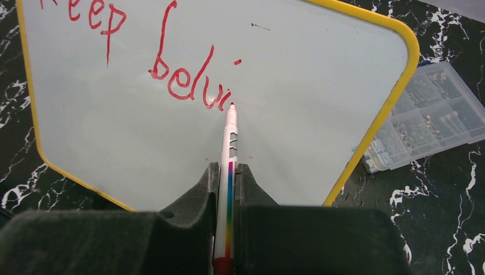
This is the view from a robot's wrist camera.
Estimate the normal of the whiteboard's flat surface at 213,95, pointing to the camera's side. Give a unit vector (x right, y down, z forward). (-0.33, 0.38, -0.86)
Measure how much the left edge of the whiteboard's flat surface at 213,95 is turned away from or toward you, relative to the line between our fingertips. Away from me by 20 degrees
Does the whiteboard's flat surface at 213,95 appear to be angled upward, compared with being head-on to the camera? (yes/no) No
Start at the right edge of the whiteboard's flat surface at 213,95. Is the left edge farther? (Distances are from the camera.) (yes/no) Yes
